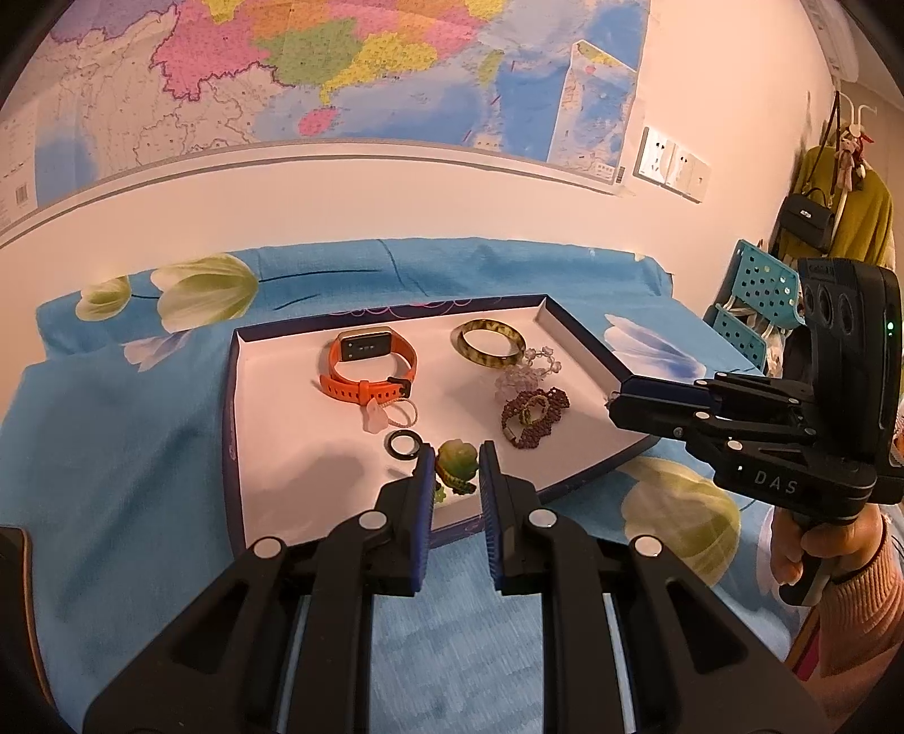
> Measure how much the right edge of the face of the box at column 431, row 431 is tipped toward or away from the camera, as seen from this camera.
9 degrees away from the camera
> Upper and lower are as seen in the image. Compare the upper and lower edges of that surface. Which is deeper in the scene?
the upper edge
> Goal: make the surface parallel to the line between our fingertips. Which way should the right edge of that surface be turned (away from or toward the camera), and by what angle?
turn it 9 degrees toward the camera
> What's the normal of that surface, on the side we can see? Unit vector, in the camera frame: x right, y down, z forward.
[0.17, -0.74, -0.65]
